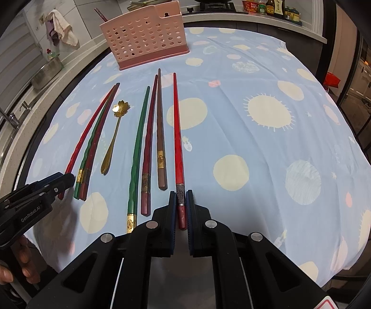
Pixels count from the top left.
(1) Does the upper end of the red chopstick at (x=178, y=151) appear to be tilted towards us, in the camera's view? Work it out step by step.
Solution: Ends: upper (x=174, y=72); lower (x=182, y=230)
Axis, lower to upper (right, down, forward): x=-0.07, y=-0.84, z=0.53
Result: no
